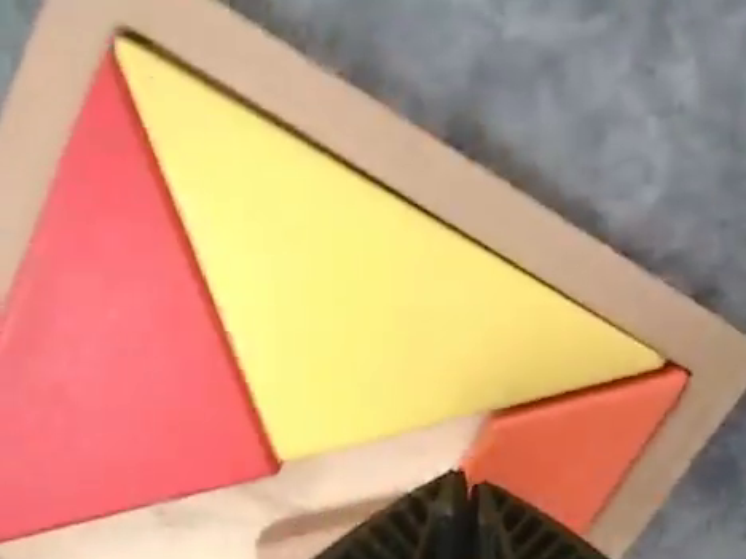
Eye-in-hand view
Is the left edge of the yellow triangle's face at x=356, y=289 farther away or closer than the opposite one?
Farther away.

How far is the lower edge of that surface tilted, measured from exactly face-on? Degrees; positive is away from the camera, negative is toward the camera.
9

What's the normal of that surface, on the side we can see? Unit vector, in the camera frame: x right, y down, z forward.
x=-0.14, y=0.14, z=-0.98

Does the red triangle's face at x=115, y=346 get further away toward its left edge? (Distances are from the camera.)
Yes.

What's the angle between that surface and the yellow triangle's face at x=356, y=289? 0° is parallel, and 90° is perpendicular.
2°.

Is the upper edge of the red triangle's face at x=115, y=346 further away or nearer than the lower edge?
Nearer.

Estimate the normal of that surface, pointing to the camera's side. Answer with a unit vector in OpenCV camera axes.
x=-0.17, y=0.14, z=-0.98

